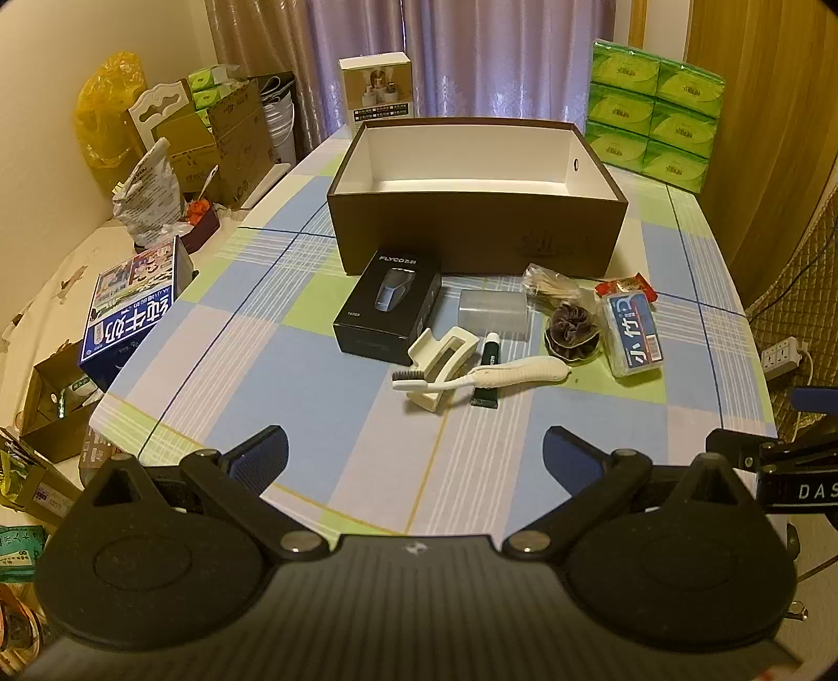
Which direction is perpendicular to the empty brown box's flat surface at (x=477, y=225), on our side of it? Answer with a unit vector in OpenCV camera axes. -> (-0.06, 0.79, -0.61)
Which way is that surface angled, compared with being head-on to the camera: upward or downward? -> Down.
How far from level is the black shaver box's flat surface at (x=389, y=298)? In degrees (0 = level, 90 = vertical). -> 3°.
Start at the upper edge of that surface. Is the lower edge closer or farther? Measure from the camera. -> Closer.
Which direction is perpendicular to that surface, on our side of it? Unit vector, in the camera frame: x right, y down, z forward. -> (-0.04, -0.66, -0.75)
